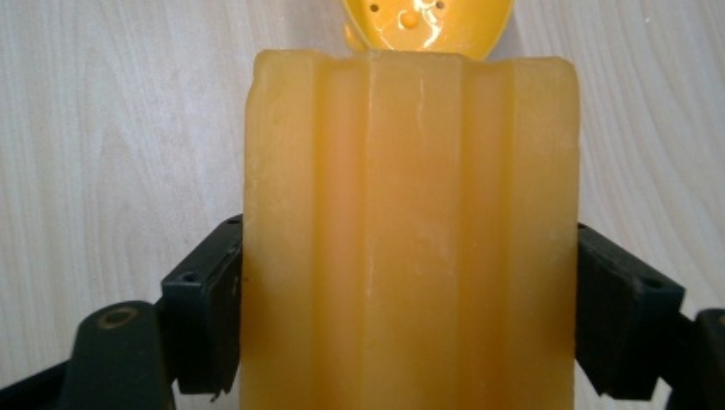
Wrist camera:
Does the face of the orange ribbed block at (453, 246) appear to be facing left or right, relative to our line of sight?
Right.
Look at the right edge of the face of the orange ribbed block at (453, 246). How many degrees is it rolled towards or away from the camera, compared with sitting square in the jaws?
4° away from the camera.
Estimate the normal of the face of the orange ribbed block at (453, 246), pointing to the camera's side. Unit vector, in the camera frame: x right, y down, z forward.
x=0.08, y=0.02, z=-1.00
